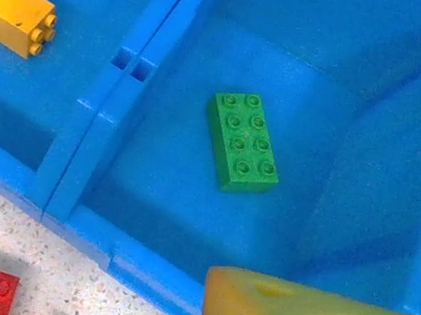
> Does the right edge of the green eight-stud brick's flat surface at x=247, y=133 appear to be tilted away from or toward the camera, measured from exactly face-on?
Away.
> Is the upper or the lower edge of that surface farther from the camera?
Upper.
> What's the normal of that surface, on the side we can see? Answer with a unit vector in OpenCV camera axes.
[0.33, -0.37, -0.87]
